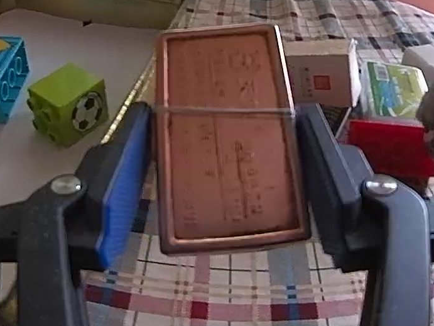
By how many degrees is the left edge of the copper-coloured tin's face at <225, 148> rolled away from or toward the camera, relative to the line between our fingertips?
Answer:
Away by 1 degree.
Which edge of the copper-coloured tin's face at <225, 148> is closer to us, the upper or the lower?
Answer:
Lower.
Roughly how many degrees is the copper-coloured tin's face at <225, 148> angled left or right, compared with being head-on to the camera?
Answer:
0 degrees.
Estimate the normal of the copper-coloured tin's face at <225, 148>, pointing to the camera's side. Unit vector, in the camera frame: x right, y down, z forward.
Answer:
(-0.02, -0.25, -0.97)
